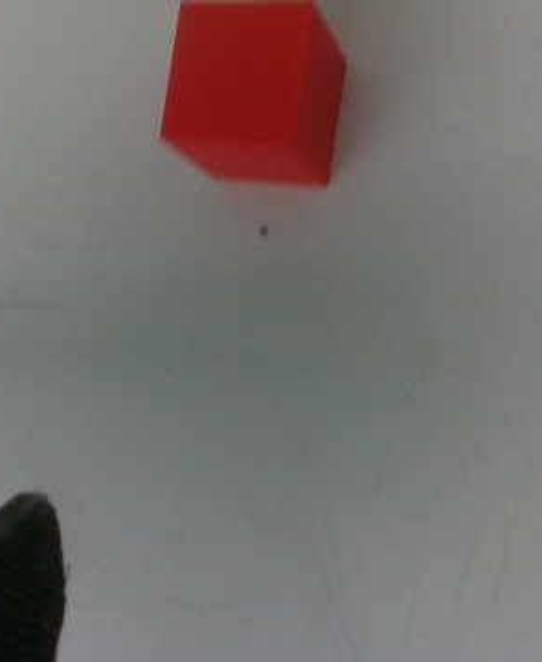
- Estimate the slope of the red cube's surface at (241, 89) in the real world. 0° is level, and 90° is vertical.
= 1°
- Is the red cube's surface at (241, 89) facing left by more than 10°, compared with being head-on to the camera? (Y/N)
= Y
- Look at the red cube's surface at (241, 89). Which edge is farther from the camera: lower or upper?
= upper
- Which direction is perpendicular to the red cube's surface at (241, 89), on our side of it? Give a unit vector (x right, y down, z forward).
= [-0.29, -0.10, -0.95]
